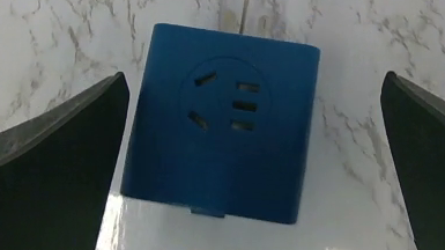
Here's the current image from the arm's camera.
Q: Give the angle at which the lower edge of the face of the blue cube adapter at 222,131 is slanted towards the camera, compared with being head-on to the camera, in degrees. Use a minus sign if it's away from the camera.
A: 2
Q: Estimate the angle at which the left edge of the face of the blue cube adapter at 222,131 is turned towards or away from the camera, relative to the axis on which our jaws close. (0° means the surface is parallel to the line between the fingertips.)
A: 0°
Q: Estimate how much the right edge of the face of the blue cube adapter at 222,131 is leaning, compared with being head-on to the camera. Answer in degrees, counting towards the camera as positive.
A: 4
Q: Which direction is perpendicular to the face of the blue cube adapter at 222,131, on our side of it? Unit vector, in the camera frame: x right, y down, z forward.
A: (-0.07, -0.05, -1.00)
